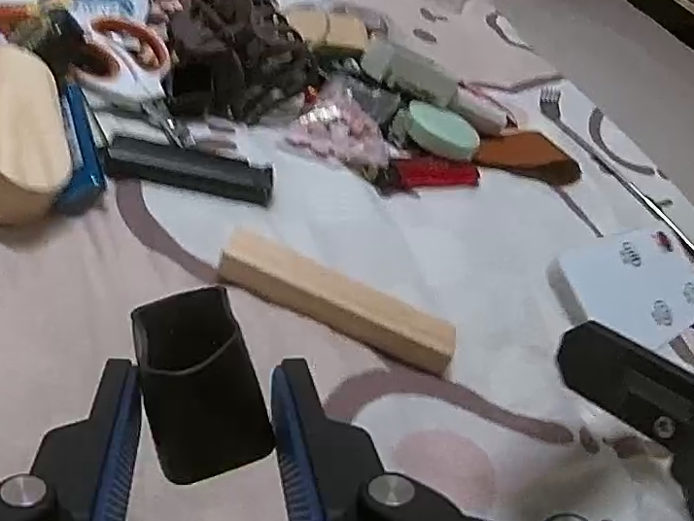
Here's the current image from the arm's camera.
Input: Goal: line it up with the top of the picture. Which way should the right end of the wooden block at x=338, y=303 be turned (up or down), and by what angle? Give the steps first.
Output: Ends: right x=453, y=356; left x=224, y=249
Result: Turn it 25 degrees up.
